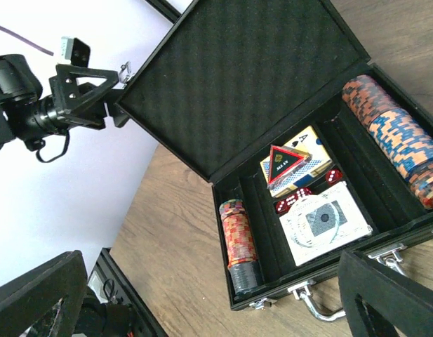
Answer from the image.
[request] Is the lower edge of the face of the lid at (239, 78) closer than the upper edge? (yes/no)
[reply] No.
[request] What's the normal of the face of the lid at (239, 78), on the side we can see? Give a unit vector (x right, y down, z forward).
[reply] (-0.11, 0.56, -0.82)
